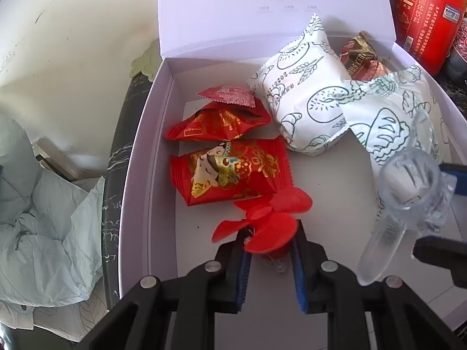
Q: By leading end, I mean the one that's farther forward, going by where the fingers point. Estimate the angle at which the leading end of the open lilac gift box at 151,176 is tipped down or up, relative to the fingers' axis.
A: 47 deg up
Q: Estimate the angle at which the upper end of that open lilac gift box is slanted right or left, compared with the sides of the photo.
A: 5 deg right
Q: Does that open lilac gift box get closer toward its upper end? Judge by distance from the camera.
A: No
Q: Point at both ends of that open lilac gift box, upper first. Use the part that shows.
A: 174,59 and 152,294
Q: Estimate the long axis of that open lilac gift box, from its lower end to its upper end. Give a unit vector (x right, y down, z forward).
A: (-0.08, -0.89, 0.45)
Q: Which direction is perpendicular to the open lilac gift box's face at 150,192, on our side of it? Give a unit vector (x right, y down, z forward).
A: (0.97, -0.18, -0.17)
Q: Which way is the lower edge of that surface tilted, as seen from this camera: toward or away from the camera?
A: Toward the camera
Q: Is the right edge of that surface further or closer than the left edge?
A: Further
